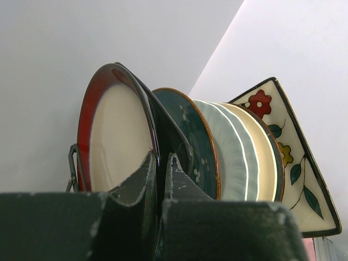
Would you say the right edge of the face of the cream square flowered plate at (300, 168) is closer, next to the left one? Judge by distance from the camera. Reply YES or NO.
YES

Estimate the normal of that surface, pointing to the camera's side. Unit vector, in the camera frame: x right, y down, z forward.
(-0.89, 0.01, -0.46)

